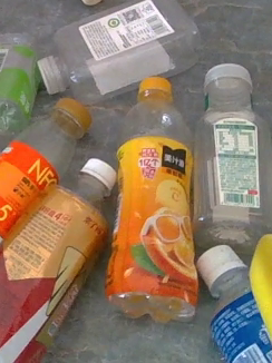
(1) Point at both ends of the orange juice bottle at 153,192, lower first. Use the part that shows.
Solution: 154,320 and 152,77
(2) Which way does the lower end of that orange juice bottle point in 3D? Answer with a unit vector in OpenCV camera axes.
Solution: x=-0.03, y=0.87, z=-0.48
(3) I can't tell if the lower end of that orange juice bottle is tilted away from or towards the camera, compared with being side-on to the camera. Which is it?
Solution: Towards.
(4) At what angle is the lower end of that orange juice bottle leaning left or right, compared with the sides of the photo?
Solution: 1° right.
